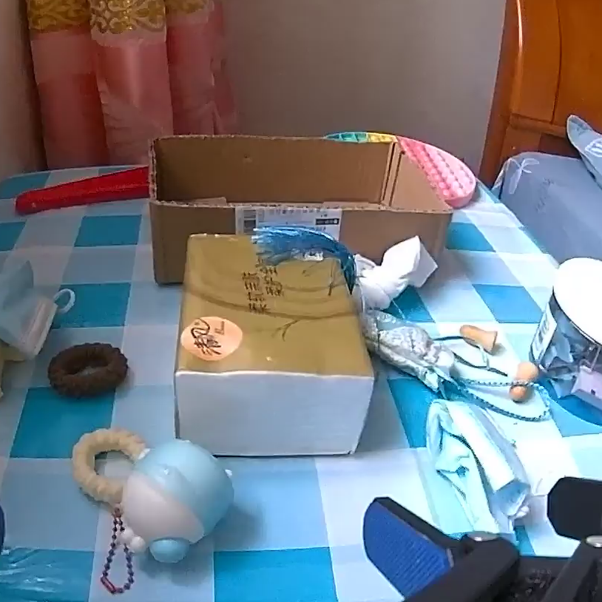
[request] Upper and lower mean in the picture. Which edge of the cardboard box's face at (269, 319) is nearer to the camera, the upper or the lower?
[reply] Lower
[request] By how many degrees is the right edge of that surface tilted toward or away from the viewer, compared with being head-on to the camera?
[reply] 6° away
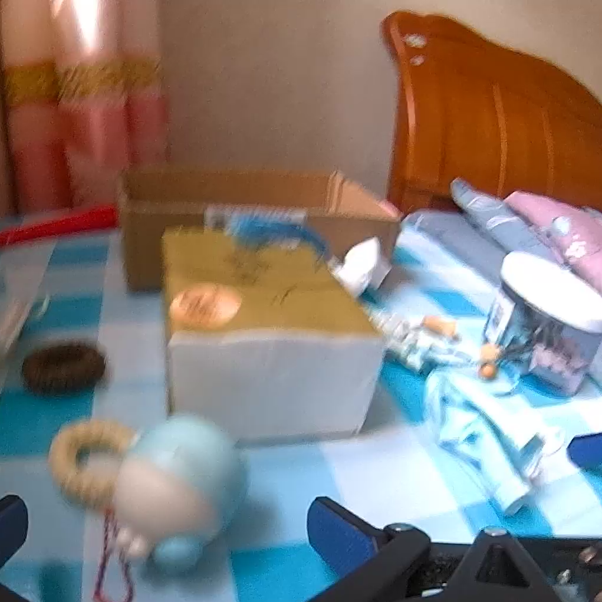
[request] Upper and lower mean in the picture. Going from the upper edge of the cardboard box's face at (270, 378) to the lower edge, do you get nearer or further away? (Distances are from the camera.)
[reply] Further away
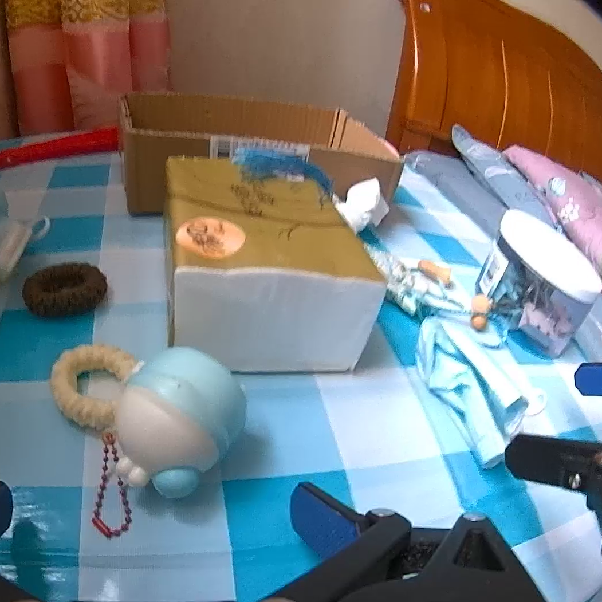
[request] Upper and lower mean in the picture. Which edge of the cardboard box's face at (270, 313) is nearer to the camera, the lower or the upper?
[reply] Upper
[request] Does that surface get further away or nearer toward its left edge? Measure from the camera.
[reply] Nearer
